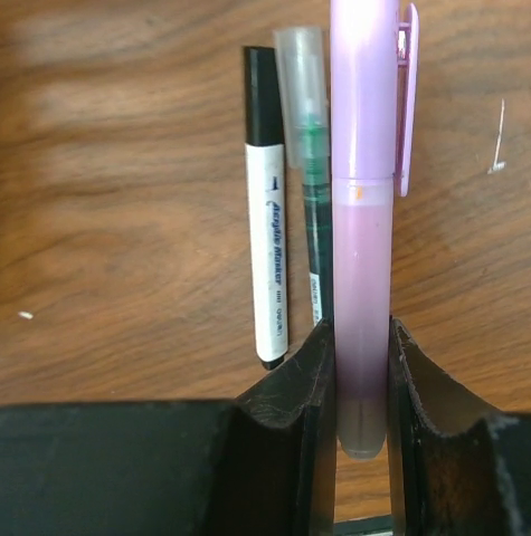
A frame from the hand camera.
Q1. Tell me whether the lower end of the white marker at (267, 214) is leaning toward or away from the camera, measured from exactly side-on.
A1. Away.

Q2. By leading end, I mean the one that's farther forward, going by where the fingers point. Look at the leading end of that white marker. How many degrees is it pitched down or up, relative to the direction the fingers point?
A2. 63° up.

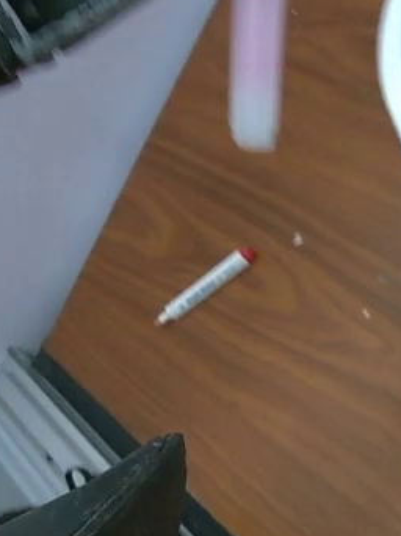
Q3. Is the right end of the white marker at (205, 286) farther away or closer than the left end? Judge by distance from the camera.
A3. Closer.

